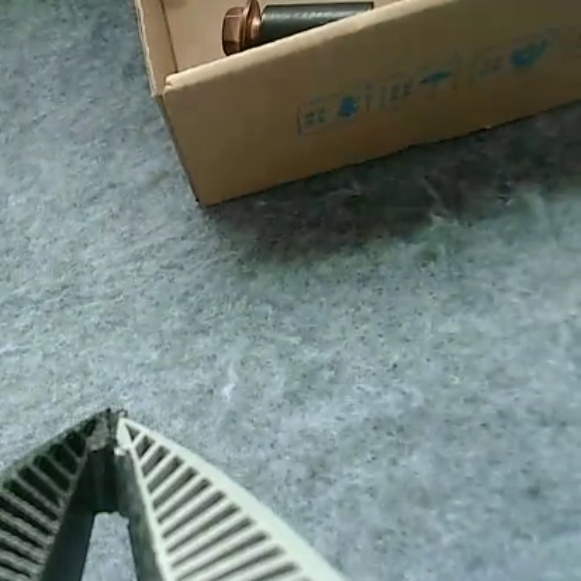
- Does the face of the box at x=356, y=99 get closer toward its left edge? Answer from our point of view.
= yes
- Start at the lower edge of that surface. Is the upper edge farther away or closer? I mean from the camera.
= closer
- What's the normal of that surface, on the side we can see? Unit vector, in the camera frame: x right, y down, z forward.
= [0.24, 0.85, -0.46]
